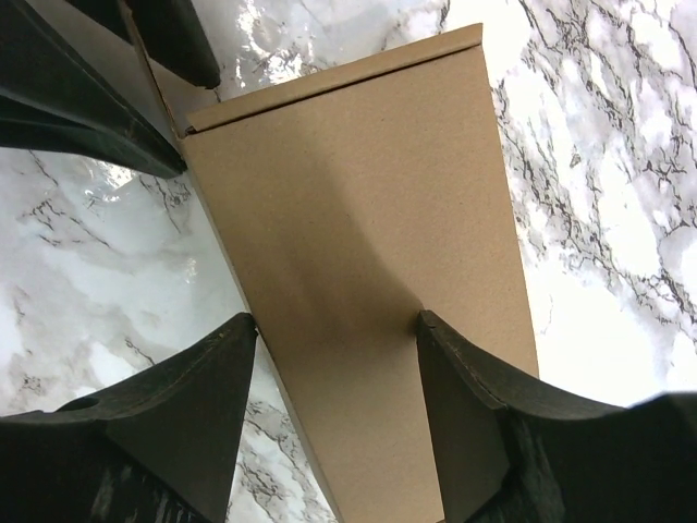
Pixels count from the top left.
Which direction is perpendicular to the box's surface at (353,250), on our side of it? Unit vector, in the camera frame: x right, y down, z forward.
(0.23, 0.26, -0.94)
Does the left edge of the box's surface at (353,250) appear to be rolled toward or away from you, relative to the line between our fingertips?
toward me
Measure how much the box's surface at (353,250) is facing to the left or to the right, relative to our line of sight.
14 degrees to the right
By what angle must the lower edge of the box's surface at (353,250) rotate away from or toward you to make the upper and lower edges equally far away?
turn it 14 degrees toward me
